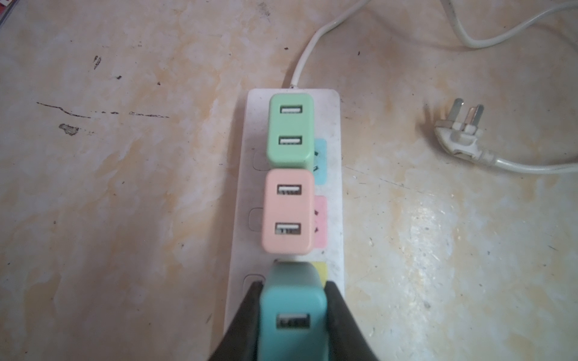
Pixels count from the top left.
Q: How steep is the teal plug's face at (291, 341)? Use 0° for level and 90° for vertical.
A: 8 deg
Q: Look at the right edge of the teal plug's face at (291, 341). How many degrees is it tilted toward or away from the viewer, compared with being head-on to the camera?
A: 0 deg
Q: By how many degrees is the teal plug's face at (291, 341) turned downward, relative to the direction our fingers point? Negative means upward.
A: -34
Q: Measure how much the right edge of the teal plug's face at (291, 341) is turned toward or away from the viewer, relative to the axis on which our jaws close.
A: 0 deg
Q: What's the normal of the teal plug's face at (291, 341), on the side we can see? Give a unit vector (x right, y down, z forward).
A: [-0.01, -0.11, -0.99]
